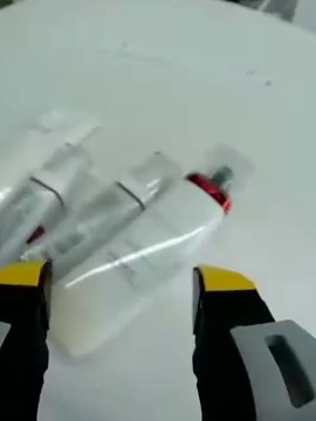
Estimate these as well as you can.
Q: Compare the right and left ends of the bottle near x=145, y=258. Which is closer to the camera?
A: Left
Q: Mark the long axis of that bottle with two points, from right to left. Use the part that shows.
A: x=229, y=168 and x=51, y=334
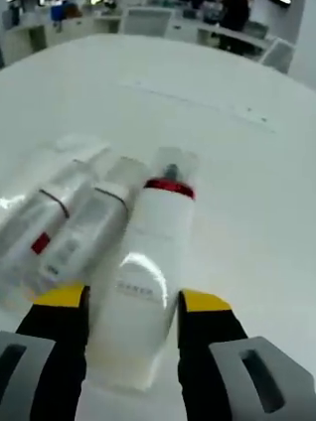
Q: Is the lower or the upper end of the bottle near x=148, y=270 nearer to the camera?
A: Lower
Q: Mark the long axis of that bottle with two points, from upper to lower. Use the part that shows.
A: x=175, y=148 and x=112, y=387
